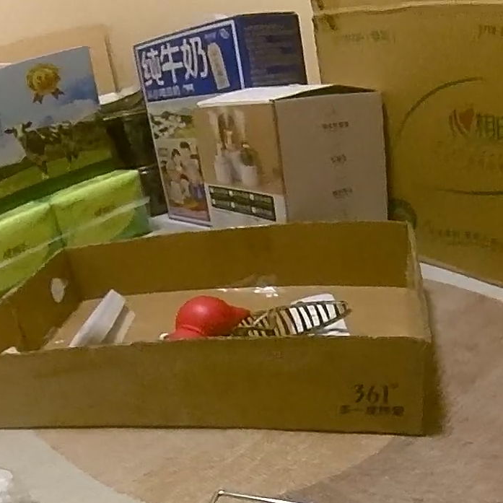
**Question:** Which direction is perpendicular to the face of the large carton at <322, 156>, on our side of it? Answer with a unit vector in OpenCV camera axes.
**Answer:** (0.58, 0.19, -0.80)

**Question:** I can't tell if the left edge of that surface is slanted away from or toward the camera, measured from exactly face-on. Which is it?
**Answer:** Toward.

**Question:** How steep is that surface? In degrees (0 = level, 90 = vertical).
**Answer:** 89°.

